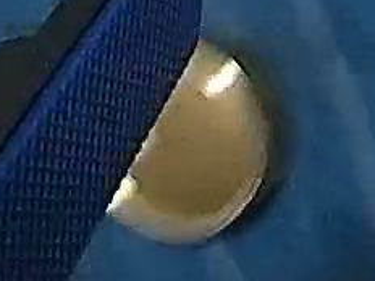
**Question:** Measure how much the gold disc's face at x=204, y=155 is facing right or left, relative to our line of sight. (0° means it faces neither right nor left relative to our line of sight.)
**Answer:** 23 degrees left

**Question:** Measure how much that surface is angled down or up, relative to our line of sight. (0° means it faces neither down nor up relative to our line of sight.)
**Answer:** 15 degrees down

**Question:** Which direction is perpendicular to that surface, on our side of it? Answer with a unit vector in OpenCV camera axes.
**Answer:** [-0.40, 0.23, -0.89]

